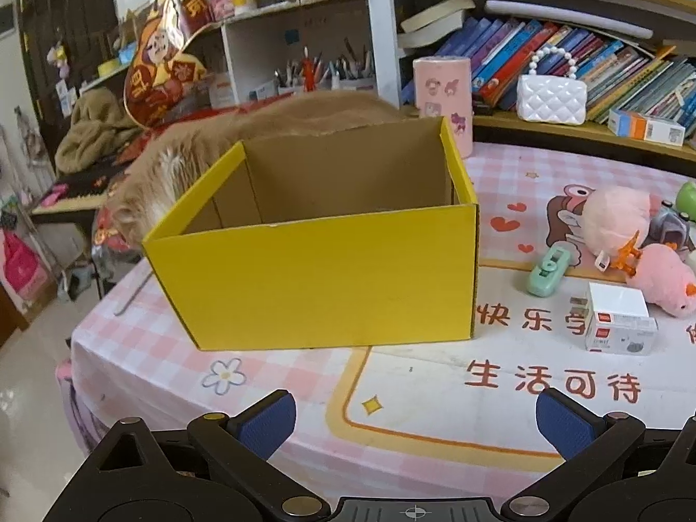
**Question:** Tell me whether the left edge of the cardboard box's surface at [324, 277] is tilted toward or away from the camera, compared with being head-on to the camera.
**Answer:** away

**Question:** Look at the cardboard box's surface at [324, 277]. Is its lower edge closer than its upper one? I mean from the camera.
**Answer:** no

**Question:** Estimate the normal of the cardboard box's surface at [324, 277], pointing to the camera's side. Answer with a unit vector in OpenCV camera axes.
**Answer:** (-0.11, 0.60, -0.79)

